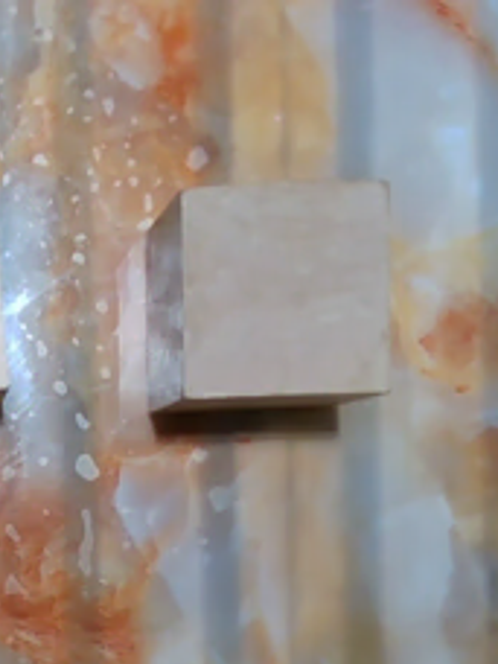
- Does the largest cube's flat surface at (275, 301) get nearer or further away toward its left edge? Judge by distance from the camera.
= nearer
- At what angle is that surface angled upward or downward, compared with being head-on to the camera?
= up by 8 degrees
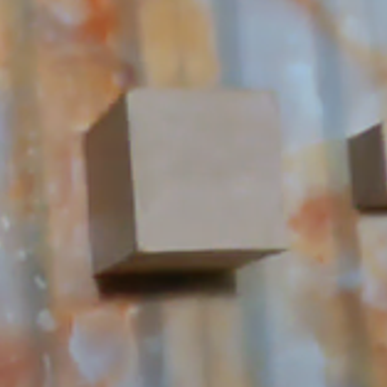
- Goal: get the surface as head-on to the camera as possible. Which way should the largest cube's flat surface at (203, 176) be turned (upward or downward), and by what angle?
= turn it down by 13 degrees
